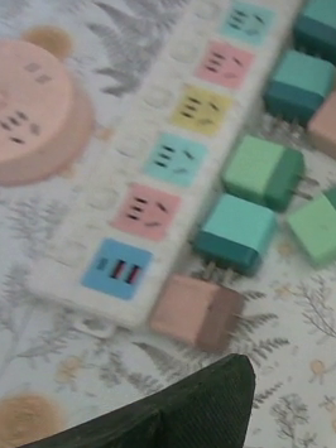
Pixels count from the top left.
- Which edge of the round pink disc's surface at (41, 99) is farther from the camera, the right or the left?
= Left.
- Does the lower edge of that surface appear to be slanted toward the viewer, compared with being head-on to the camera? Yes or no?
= Yes.
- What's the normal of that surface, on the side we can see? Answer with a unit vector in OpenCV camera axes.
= (-0.32, -0.41, -0.86)
